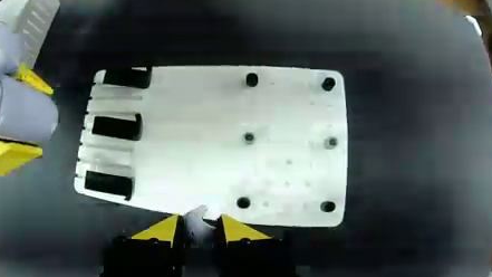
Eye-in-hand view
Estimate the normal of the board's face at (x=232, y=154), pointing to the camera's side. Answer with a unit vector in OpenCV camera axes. [-0.03, -0.19, -0.98]
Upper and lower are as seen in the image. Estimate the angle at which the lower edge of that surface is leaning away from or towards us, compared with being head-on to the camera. towards us by 7 degrees
